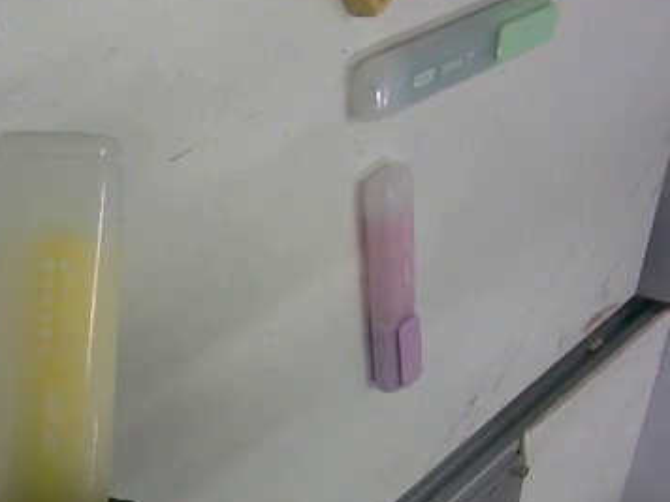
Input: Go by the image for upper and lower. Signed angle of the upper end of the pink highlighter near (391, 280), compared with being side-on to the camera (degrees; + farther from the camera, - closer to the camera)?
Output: -31
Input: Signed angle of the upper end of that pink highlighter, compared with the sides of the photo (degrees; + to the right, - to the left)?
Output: -5
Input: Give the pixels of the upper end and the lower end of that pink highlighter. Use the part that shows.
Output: (381, 164) and (399, 391)
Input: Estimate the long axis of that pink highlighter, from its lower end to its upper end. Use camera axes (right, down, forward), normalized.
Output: (-0.14, -0.87, -0.47)
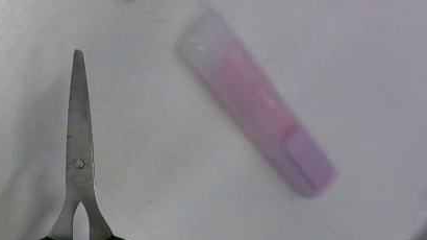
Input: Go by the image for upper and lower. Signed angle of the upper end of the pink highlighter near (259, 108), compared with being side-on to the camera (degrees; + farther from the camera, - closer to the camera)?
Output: -24
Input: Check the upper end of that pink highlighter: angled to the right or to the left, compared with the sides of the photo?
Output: Left.
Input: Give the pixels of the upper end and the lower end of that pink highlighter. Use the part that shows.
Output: (194, 23) and (322, 192)
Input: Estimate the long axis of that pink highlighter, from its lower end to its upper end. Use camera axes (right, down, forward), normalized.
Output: (-0.61, -0.71, -0.35)
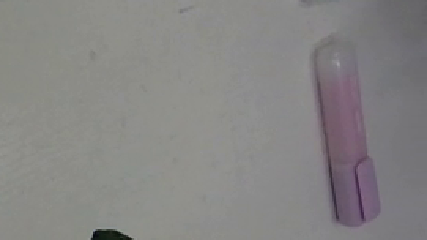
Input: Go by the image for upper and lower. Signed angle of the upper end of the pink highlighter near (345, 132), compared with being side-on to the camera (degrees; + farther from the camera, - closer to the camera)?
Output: -22
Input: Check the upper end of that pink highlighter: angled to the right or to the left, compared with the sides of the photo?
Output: Left.
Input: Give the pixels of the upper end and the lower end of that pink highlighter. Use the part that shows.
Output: (332, 38) and (359, 226)
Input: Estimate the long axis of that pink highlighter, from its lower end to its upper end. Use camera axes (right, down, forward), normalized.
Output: (-0.19, -0.93, -0.32)
